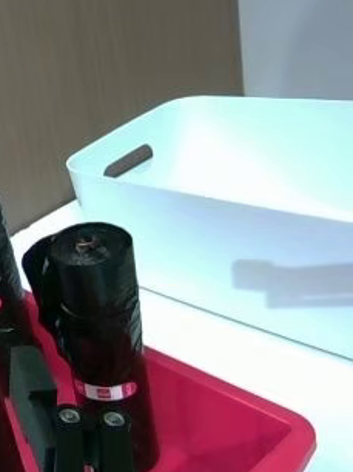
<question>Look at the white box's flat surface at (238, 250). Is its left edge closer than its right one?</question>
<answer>No.</answer>
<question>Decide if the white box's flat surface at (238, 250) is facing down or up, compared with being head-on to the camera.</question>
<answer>Down.</answer>
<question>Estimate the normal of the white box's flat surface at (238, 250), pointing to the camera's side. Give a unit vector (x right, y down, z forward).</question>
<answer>(-0.58, 0.52, -0.63)</answer>
